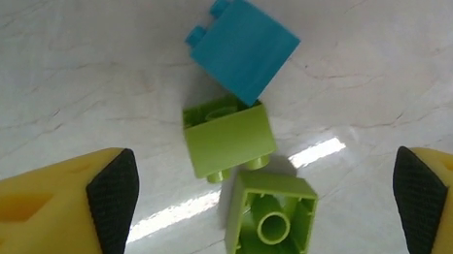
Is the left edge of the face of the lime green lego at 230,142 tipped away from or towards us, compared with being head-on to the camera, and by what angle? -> towards by 8°
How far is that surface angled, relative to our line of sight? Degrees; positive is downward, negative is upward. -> 18
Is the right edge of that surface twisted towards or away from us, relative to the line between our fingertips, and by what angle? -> away by 12°
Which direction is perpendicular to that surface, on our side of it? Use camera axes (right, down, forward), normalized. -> (0.12, 0.28, -0.95)
